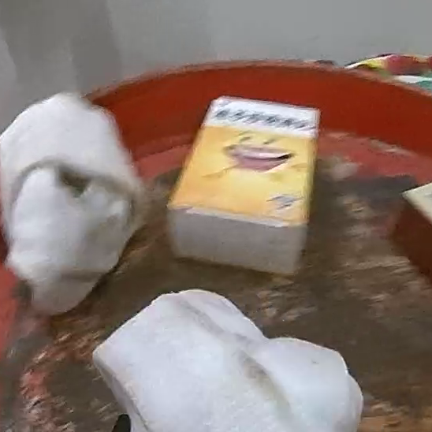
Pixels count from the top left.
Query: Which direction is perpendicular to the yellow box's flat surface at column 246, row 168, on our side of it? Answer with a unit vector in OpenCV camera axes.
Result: x=0.00, y=-0.72, z=-0.69
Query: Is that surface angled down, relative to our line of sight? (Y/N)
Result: N
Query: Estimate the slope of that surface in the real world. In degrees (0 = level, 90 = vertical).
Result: 2°.
